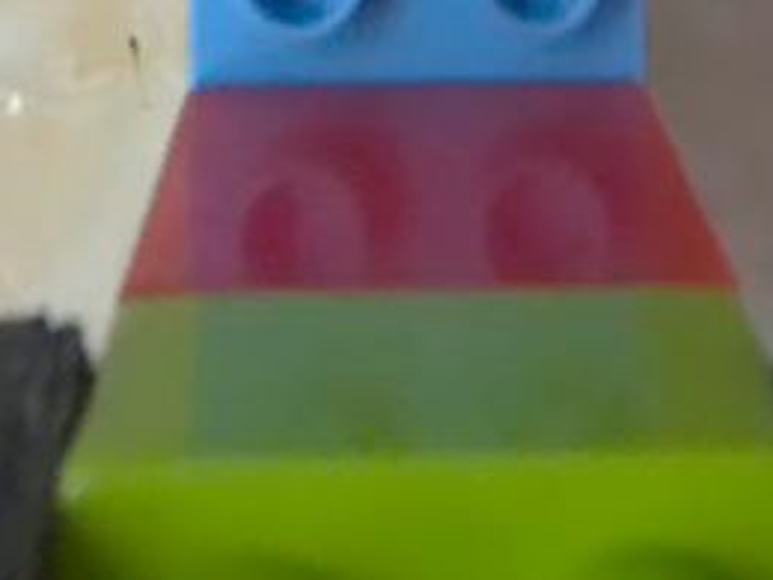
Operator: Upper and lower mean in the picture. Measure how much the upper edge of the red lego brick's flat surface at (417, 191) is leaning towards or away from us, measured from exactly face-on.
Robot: away by 73 degrees
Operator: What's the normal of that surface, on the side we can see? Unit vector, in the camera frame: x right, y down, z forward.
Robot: [-0.02, -0.95, -0.33]
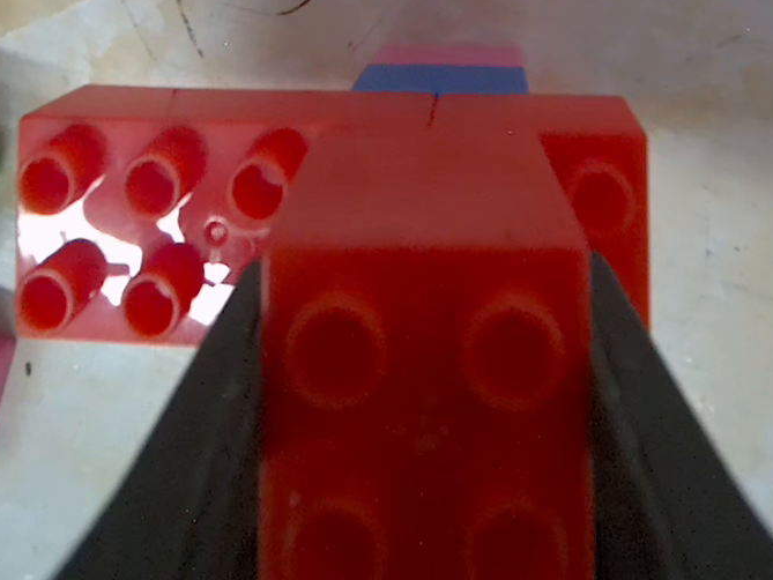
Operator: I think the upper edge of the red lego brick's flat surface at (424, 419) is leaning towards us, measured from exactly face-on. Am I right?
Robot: yep
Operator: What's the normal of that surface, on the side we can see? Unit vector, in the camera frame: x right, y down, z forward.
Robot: [-0.10, 0.33, -0.94]
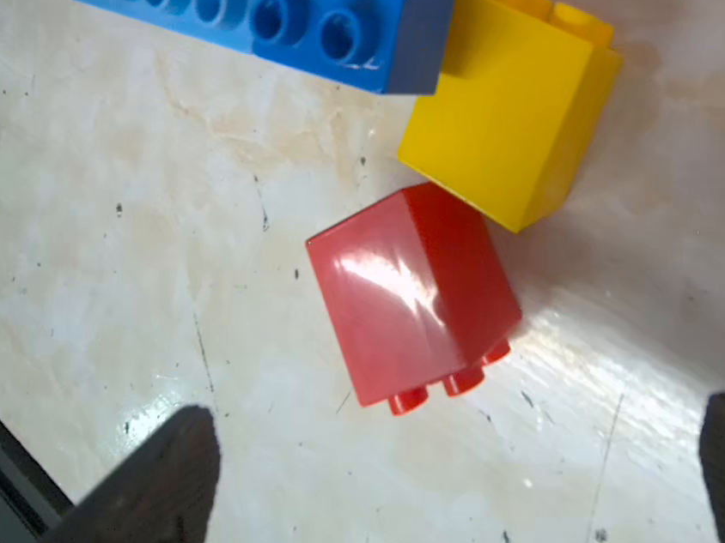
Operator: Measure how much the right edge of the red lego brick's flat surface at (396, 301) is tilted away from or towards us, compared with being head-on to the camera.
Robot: towards by 32 degrees
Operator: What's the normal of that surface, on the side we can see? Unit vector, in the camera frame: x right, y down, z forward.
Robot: [-0.56, 0.20, -0.80]
